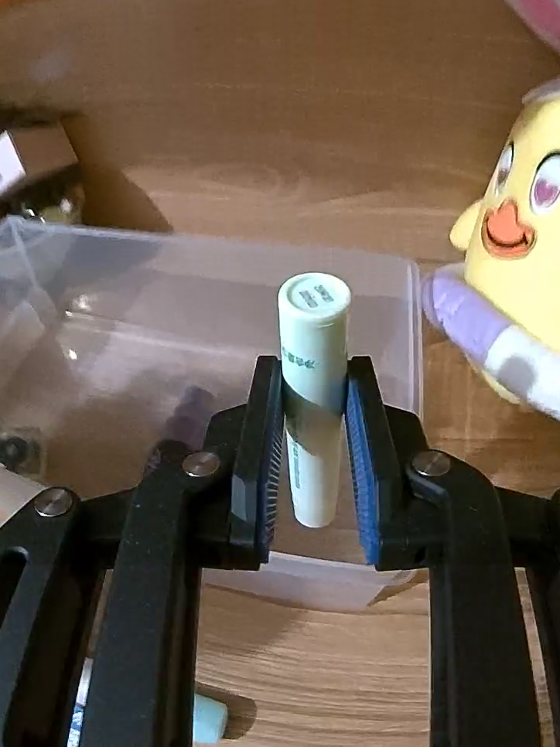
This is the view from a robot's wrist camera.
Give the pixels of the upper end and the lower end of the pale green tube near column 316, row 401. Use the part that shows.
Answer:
column 313, row 272 and column 318, row 528
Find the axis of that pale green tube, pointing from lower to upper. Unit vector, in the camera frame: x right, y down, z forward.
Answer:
x=-0.06, y=-0.71, z=-0.70
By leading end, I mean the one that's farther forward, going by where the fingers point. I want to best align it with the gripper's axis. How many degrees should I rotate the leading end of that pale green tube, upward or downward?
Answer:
Turn it up by 74°
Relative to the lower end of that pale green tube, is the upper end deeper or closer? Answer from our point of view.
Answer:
Closer
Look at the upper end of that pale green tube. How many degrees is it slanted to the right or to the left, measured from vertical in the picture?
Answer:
Left by 1°
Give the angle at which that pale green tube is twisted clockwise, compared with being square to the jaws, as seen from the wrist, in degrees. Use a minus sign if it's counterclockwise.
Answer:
-2
